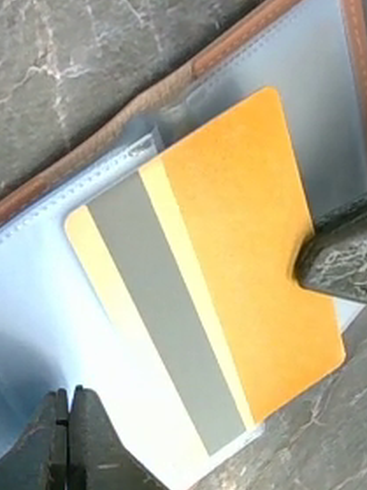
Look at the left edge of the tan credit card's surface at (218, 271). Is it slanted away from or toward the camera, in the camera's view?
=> Toward the camera.
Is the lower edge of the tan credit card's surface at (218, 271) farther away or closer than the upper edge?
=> Farther away.
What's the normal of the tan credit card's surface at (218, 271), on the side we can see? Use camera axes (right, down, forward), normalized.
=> (0.54, 0.30, -0.79)
